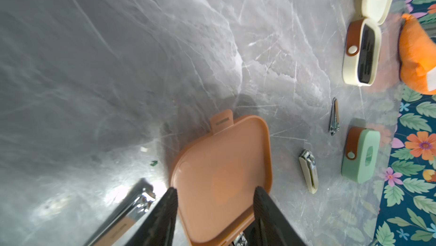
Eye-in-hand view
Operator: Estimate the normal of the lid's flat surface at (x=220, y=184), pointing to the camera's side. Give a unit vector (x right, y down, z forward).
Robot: (0.50, 0.19, -0.84)
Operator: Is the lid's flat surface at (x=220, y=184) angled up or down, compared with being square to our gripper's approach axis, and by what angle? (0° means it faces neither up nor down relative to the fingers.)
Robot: 20 degrees up
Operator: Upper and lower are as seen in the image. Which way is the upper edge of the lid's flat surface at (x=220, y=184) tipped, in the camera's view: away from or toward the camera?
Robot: toward the camera
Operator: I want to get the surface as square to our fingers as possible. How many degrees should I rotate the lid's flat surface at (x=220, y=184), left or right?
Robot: turn it 32 degrees left
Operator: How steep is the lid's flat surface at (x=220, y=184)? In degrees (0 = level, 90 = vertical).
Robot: 2 degrees
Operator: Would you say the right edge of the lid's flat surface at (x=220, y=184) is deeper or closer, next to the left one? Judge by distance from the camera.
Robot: deeper
